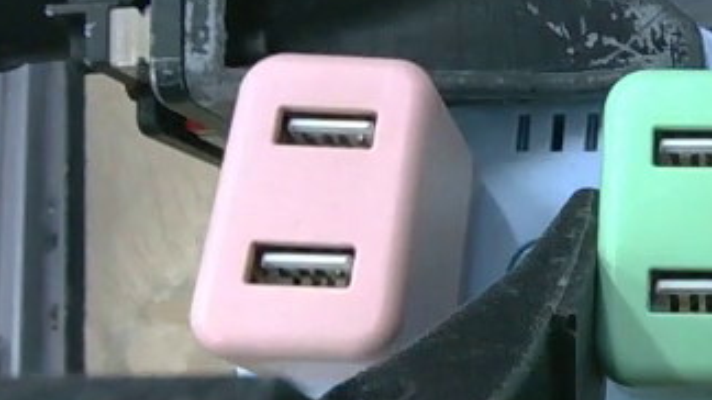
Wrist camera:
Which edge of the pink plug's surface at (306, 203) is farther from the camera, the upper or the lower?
the upper edge
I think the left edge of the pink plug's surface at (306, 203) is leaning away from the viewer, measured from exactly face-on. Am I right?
yes
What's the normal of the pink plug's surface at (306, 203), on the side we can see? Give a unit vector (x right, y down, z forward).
x=-0.29, y=-0.19, z=-0.94
